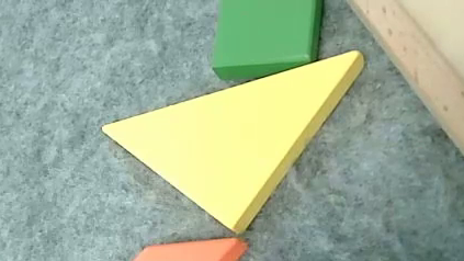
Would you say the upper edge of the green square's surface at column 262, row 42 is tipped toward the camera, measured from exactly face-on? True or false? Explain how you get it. Normal (right, down, forward): x=-0.42, y=-0.40, z=-0.81
Result: false
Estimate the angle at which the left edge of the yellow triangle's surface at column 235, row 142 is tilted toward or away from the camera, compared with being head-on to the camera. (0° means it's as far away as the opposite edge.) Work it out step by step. Normal (right, down, forward): x=-0.42, y=-0.40, z=-0.81
Result: away from the camera by 27°
